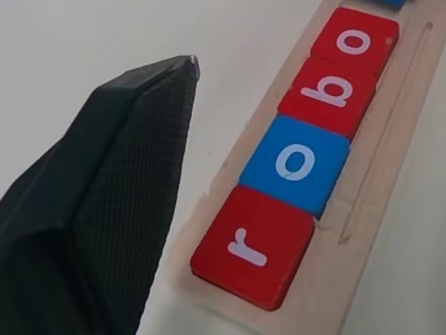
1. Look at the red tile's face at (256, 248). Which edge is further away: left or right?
left
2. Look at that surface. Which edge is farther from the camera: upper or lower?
upper
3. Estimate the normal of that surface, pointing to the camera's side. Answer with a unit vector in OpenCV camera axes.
[-0.24, -0.46, -0.86]
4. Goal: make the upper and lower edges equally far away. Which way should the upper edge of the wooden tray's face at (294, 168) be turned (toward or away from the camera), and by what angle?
turn it toward the camera by 28°
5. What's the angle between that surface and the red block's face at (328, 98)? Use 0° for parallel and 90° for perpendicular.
0°
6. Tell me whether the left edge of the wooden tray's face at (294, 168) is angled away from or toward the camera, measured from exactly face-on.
away
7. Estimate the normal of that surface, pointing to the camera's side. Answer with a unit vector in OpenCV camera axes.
[-0.24, -0.47, -0.85]
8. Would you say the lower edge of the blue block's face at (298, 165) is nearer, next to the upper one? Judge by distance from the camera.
yes
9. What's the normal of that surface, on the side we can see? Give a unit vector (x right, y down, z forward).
[-0.23, -0.48, -0.85]
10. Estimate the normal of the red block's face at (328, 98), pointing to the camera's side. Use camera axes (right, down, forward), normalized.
[-0.24, -0.48, -0.85]
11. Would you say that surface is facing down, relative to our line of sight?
no
